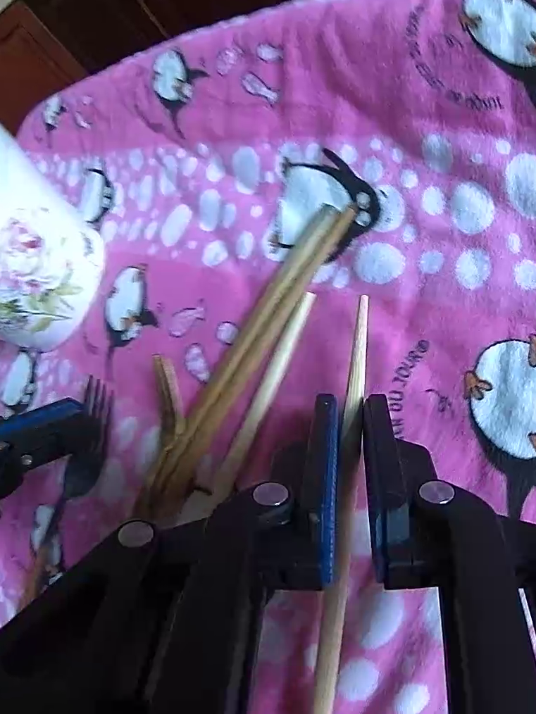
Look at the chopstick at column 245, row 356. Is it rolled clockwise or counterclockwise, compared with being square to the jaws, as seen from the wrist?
Clockwise.
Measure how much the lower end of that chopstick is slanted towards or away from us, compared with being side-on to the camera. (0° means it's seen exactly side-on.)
1 degree away from us.
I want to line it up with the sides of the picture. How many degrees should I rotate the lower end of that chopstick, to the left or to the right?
Turn it 31 degrees to the right.
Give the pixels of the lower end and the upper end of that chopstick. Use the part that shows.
column 153, row 513 and column 343, row 201
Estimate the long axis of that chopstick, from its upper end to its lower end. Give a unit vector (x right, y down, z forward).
x=-0.52, y=0.85, z=-0.01
